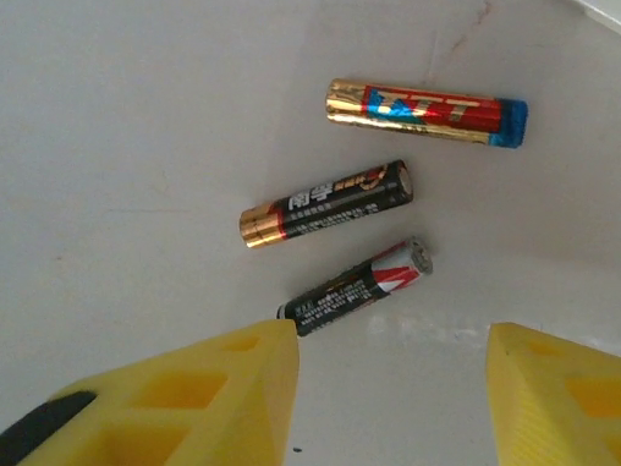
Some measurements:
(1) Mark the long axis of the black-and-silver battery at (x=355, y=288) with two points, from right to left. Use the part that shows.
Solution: (x=426, y=250) and (x=281, y=327)
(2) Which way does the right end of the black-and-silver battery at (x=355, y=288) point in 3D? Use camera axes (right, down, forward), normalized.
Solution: x=0.74, y=-0.44, z=-0.50
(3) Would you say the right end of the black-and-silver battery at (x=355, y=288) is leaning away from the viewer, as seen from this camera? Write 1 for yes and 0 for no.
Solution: 0
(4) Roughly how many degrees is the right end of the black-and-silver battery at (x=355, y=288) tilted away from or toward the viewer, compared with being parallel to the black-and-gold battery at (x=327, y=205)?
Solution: Toward by 4 degrees
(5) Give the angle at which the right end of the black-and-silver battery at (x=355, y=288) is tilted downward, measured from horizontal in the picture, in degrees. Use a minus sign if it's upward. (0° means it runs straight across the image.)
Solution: -28
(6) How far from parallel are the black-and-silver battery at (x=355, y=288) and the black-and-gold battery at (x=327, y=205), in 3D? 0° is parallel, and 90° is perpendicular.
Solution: 13 degrees
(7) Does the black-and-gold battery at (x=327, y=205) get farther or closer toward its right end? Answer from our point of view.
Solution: Closer
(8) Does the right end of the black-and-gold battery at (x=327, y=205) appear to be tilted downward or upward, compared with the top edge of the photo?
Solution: Up
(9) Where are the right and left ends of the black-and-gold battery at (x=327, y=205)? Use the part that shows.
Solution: (x=411, y=179) and (x=240, y=233)
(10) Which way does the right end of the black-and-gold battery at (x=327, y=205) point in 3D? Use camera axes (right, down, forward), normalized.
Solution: x=0.85, y=-0.24, z=-0.47
